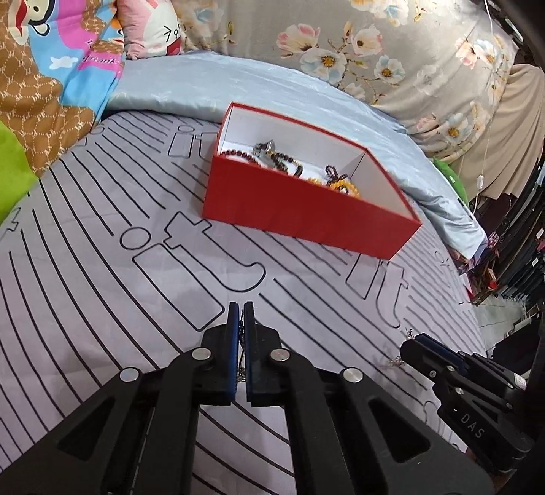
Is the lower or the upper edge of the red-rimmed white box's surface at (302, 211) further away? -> The lower edge
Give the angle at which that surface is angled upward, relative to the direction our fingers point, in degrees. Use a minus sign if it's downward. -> -35
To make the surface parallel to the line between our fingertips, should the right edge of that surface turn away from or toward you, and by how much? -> Turn it away from me by 4°
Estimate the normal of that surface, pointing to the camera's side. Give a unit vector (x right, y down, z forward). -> (0.03, 0.77, -0.63)
